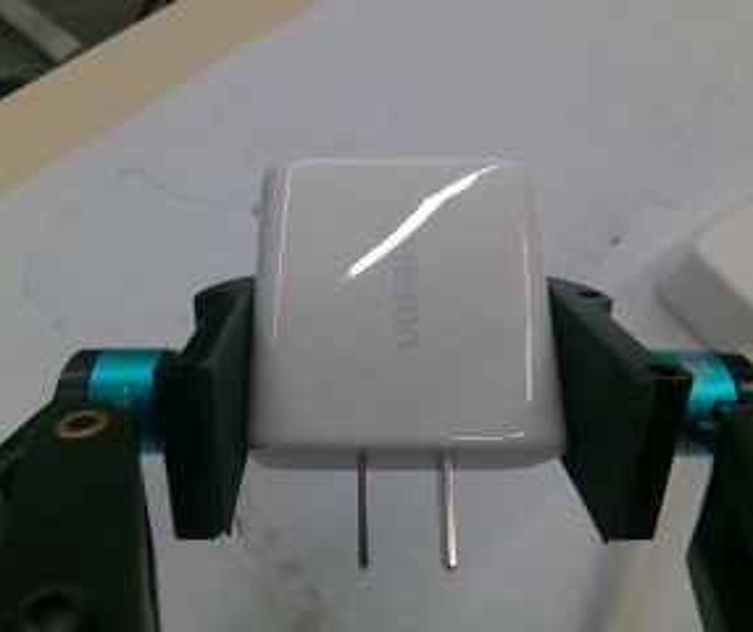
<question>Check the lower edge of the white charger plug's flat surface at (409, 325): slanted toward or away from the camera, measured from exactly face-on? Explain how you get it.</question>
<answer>Normal (right, down, forward): x=0.00, y=-0.36, z=-0.93
Result: toward</answer>
